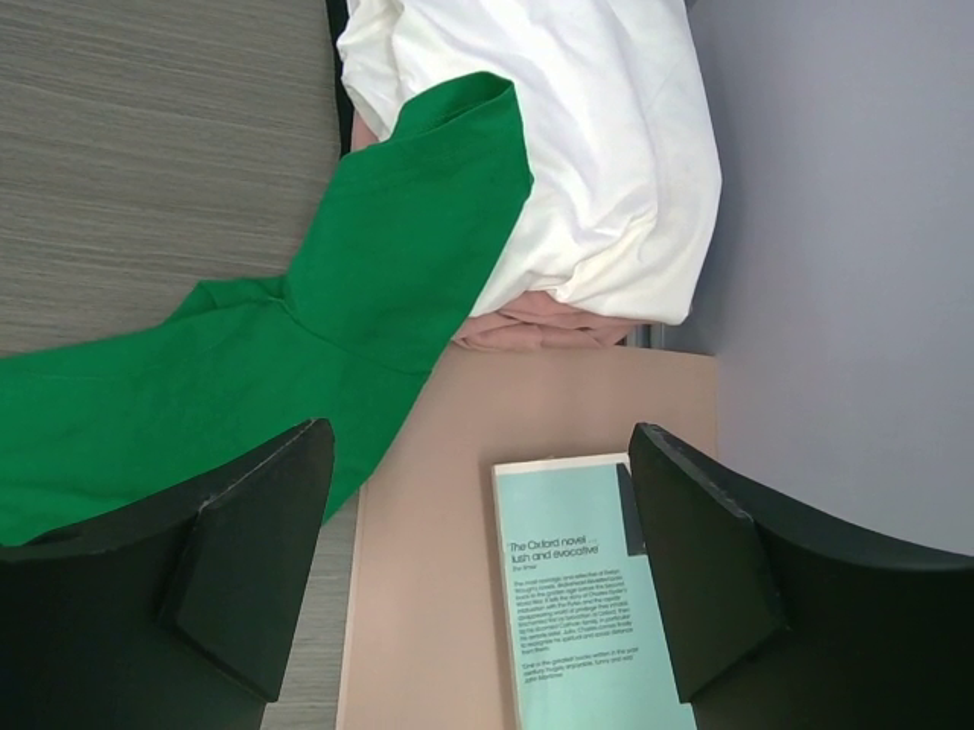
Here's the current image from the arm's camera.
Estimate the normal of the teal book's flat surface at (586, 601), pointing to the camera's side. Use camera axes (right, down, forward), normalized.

x=0.15, y=-0.20, z=-0.97

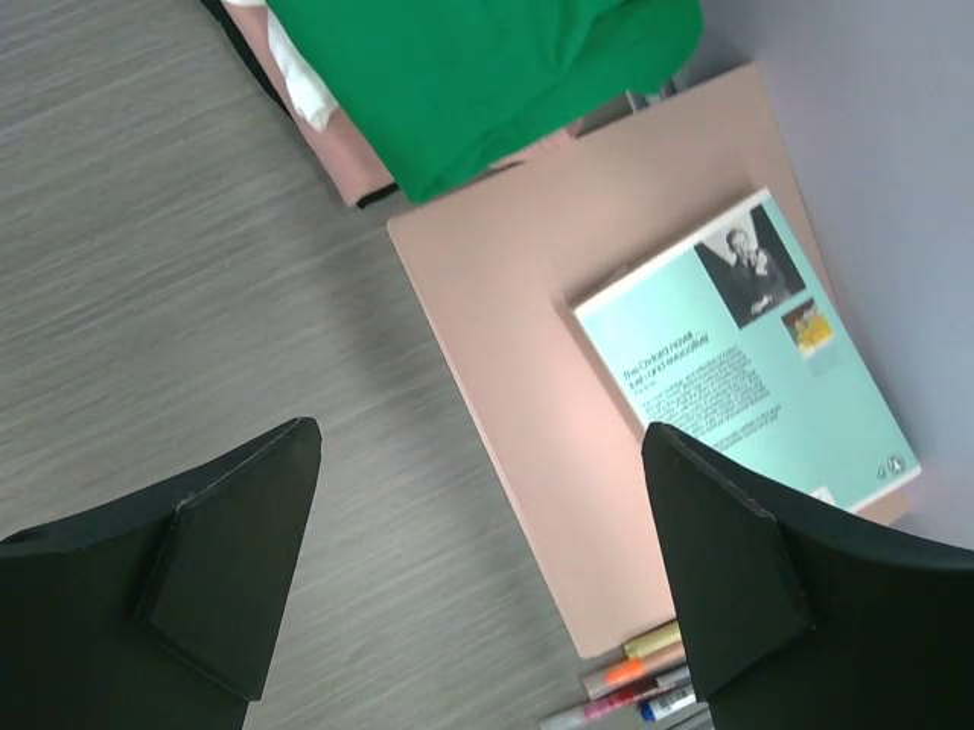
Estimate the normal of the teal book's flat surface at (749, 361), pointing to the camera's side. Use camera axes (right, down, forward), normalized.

x=0.02, y=0.15, z=-0.99

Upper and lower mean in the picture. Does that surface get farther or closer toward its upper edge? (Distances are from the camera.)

closer

